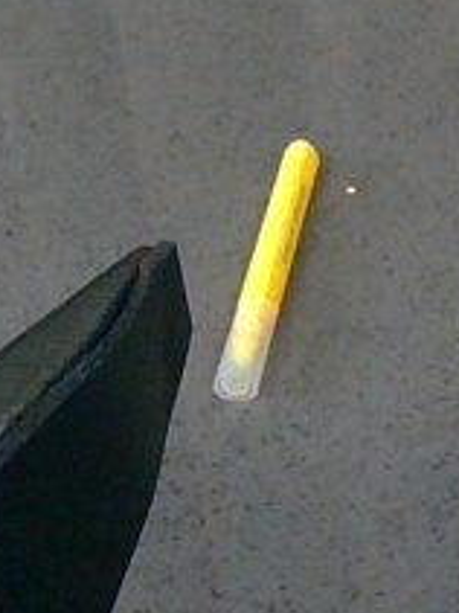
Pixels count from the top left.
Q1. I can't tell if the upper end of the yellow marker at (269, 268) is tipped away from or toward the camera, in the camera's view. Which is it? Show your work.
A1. Ends: upper (305, 141); lower (231, 400)
Axis, lower to upper (right, down, forward): (0.21, -0.74, 0.64)
Result: away

